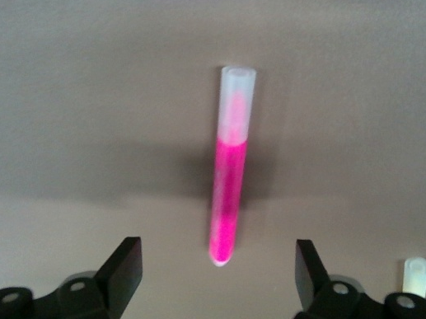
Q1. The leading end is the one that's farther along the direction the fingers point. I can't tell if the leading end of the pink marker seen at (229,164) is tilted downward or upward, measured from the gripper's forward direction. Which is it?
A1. down

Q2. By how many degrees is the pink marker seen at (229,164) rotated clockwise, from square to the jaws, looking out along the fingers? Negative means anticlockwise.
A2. 7

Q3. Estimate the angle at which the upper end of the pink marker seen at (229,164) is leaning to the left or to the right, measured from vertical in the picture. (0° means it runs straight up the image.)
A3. right by 5 degrees

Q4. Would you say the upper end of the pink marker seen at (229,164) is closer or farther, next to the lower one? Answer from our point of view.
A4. closer

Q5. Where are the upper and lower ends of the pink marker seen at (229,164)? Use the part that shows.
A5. (238,67) and (220,266)

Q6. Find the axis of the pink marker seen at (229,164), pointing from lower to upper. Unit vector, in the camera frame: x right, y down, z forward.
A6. (0.04, -0.81, -0.58)

